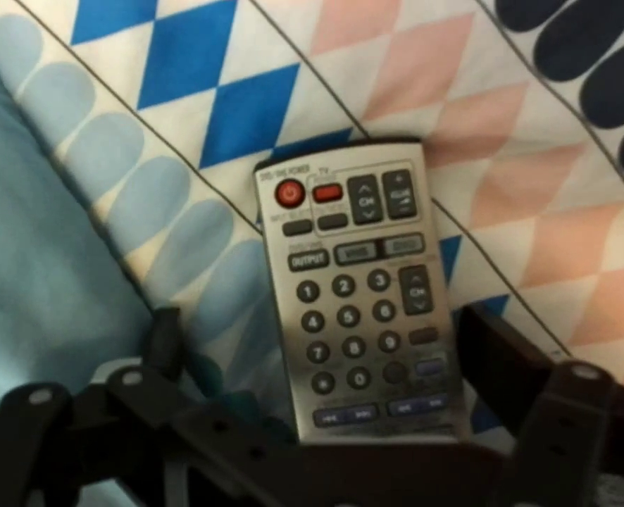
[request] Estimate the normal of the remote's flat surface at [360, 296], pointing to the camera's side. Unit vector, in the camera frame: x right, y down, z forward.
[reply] x=0.12, y=0.07, z=-0.99
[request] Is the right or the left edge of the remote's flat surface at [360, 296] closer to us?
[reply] Left
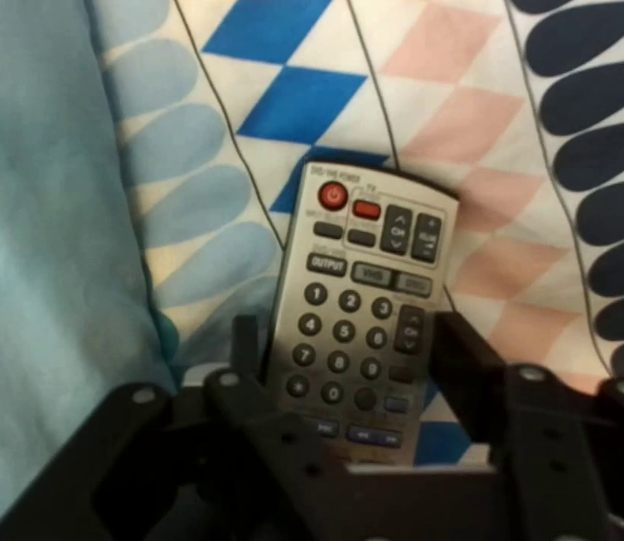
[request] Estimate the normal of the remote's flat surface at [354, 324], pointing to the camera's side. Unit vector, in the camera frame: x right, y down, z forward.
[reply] x=0.27, y=0.06, z=-0.96
